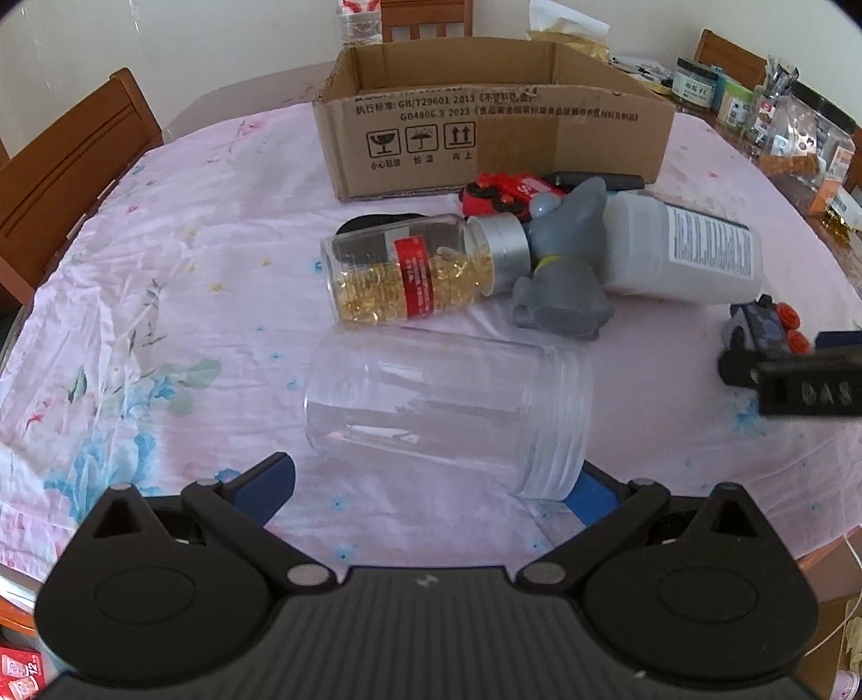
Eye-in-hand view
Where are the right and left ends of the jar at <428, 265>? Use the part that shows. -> <528, 246> and <328, 289>
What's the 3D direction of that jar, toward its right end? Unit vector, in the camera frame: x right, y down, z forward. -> [0.96, -0.24, 0.15]
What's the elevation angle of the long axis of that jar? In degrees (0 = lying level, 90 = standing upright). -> 0°
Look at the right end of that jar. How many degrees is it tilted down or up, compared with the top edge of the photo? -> up by 12°
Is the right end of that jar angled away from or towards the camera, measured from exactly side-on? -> away from the camera
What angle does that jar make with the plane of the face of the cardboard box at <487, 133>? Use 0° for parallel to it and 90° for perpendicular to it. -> 10°
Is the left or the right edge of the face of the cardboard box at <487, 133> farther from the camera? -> the right edge
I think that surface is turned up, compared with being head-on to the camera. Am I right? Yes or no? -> no
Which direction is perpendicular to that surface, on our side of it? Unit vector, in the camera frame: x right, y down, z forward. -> [0.12, 0.80, -0.58]
